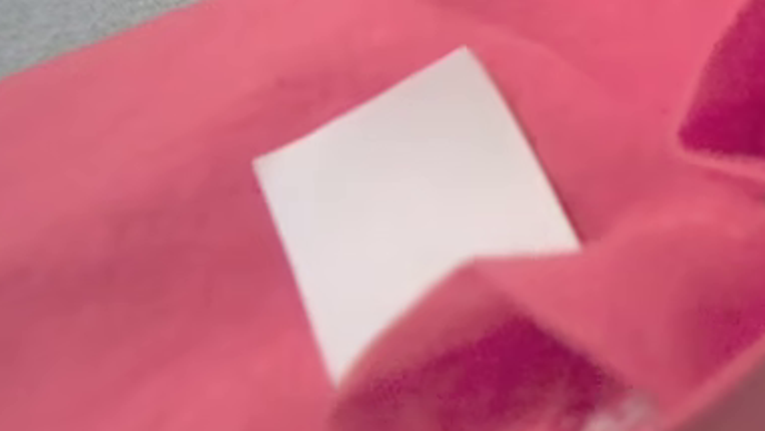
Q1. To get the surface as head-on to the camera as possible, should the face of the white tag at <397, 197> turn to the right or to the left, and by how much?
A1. Turn it 31° right

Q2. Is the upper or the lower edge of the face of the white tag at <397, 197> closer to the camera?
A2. Lower

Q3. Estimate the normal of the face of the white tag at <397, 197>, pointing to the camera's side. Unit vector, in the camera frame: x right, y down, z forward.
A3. (-0.48, -0.43, -0.77)

